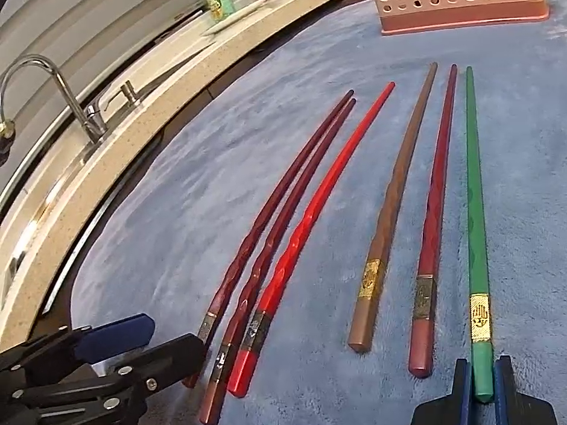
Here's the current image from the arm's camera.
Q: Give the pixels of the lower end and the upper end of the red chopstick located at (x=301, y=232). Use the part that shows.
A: (x=234, y=395) and (x=393, y=82)
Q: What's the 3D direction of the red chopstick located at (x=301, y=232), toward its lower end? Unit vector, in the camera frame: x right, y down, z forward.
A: [-0.44, 0.74, -0.52]
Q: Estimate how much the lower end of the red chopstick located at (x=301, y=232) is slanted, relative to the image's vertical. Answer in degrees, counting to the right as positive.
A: -27
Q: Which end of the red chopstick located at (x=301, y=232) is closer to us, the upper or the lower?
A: The lower end
